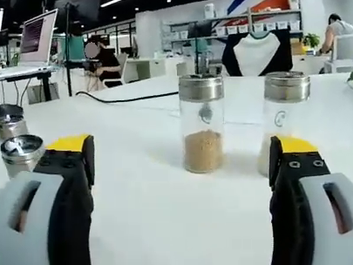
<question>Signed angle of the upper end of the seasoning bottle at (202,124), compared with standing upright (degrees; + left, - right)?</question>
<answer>2</answer>
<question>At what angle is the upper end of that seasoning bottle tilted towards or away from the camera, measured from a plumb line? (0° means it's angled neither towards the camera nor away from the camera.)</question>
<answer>2° away</answer>
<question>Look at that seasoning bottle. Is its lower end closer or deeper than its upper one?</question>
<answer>deeper</answer>
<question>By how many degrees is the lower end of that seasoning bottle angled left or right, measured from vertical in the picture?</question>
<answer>4° right</answer>
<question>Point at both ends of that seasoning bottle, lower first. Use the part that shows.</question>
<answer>(205,172) and (198,75)</answer>
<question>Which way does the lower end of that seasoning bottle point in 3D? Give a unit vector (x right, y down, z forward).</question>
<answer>x=0.09, y=0.92, z=0.38</answer>
